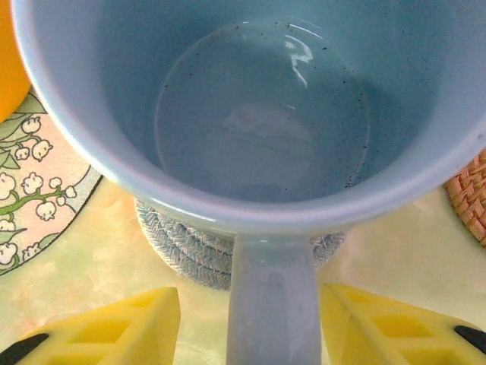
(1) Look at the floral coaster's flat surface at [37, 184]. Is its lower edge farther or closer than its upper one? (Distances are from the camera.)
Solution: Closer
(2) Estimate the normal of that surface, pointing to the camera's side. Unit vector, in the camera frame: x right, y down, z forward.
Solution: [-0.02, -0.12, -0.99]
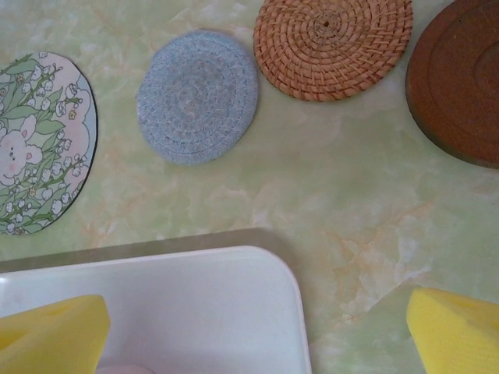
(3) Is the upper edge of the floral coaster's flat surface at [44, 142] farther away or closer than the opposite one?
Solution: Farther away
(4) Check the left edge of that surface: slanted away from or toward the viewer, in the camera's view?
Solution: Away from the viewer
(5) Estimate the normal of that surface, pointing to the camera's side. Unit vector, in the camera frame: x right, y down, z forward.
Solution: [-0.31, -0.12, -0.94]
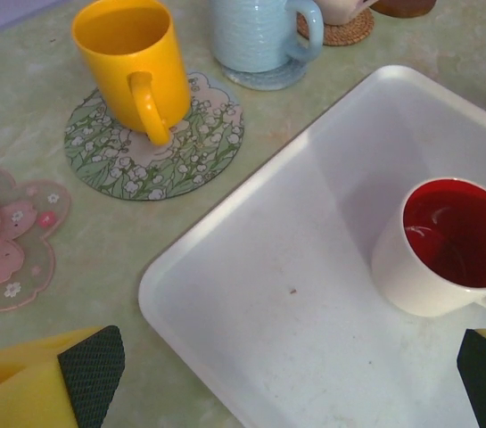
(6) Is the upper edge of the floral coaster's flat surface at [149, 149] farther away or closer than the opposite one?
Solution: Farther away
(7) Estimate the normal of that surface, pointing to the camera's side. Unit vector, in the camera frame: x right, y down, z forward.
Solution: [-0.06, -0.47, -0.88]
